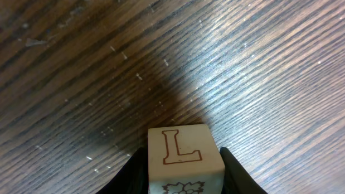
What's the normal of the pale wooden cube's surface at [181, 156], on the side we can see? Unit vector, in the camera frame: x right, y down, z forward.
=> [0.02, -0.81, -0.59]
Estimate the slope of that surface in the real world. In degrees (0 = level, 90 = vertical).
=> 86 degrees
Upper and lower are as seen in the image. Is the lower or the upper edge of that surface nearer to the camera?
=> lower
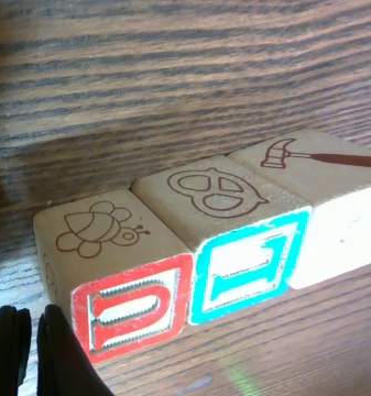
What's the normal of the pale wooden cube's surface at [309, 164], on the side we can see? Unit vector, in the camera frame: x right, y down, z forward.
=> [0.06, -0.81, -0.58]
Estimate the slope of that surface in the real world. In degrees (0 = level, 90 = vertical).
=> 89 degrees
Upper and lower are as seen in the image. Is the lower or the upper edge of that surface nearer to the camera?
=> lower
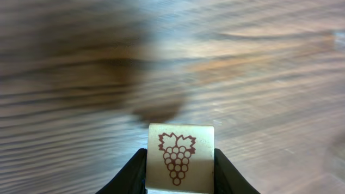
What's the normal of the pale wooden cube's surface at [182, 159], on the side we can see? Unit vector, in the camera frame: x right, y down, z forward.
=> [-0.06, -0.22, -0.97]
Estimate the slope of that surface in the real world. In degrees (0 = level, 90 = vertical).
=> 38 degrees
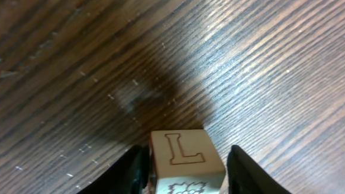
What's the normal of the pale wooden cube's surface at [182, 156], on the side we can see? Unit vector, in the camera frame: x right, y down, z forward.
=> [0.12, -0.89, -0.44]
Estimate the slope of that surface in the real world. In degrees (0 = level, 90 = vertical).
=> 86 degrees
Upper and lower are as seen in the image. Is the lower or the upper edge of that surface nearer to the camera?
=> lower
